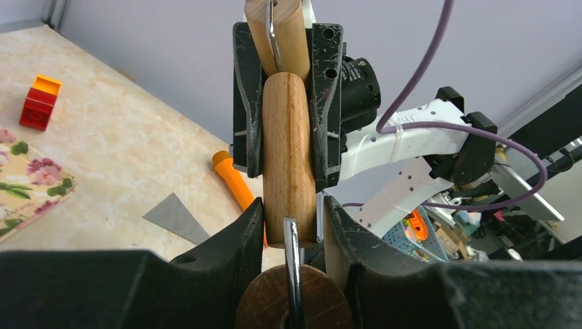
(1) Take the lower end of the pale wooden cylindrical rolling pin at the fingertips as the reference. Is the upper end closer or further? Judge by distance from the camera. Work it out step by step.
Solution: Ends: upper (285, 72); lower (291, 247)
Axis, lower to upper (right, down, forward): x=-0.04, y=-0.90, z=0.44
Result: Further.
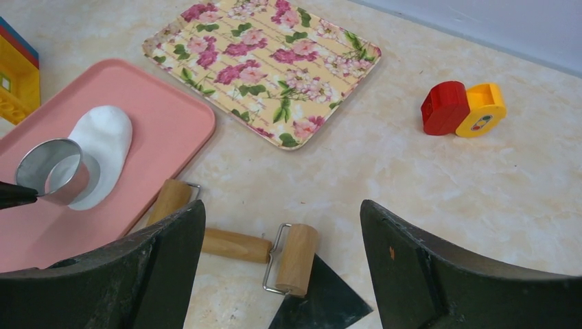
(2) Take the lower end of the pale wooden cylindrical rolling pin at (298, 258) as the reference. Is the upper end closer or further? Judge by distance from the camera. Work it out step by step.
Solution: Ends: upper (306, 225); lower (289, 293)
Axis, lower to upper (right, down, forward): x=0.26, y=-0.80, z=0.54
Result: Further.
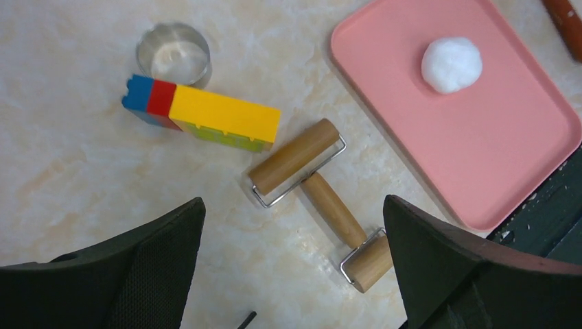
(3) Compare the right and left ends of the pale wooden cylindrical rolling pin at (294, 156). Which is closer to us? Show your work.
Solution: Ends: right (333, 125); left (255, 185)
Axis, left to right (right, down, forward): x=0.78, y=-0.60, z=0.17
Result: The left end.
